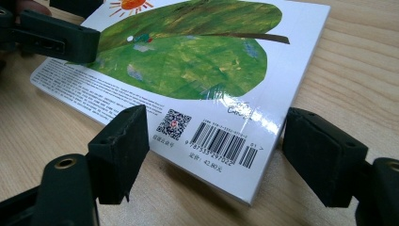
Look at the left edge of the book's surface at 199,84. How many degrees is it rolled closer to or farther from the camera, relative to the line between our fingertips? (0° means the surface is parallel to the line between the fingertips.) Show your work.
Normal (right, down, forward): (-0.22, -0.45, -0.86)
Line between the fingertips: (1.00, 0.01, 0.01)
Result: 13 deg farther

